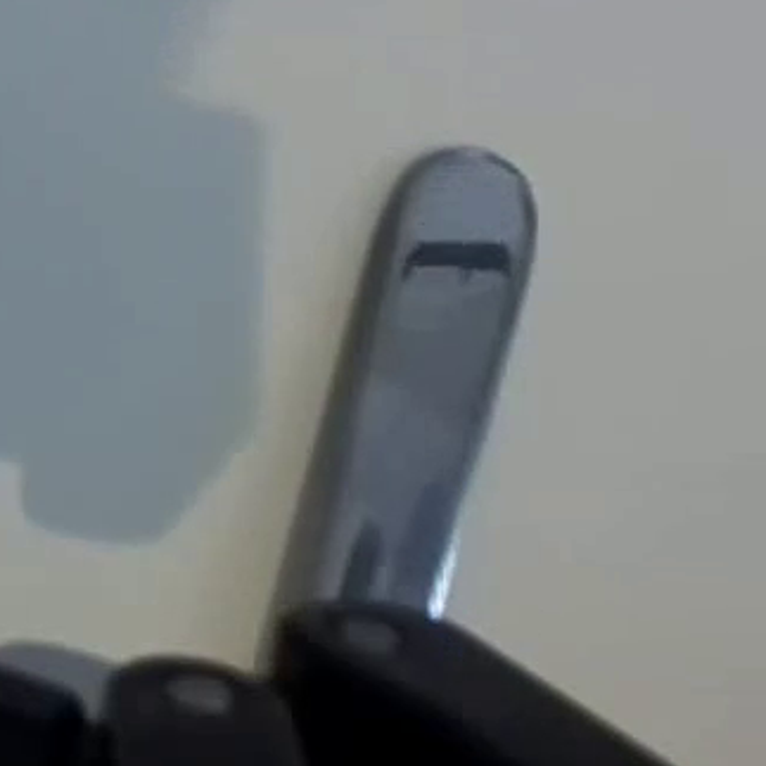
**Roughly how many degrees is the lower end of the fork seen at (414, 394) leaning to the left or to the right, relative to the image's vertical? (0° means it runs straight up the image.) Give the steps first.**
Ends: lower (349, 632); upper (481, 149)
Result: 15 degrees left

